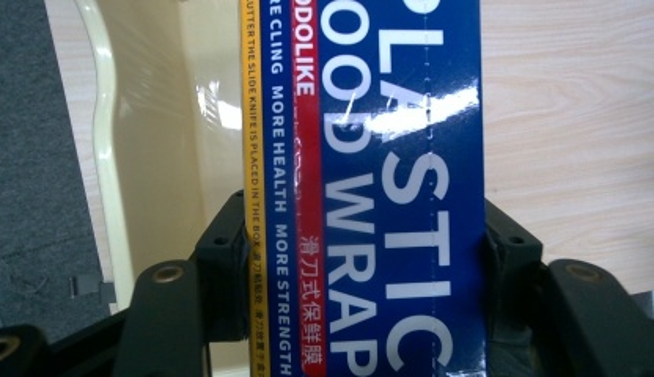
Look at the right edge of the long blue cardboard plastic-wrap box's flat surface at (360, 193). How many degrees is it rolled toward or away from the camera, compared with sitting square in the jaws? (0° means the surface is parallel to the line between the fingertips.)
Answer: 3° away from the camera
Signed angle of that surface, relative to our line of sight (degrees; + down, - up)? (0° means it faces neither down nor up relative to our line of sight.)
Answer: 2
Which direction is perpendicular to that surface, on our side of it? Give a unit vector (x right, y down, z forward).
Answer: x=0.06, y=0.01, z=-1.00
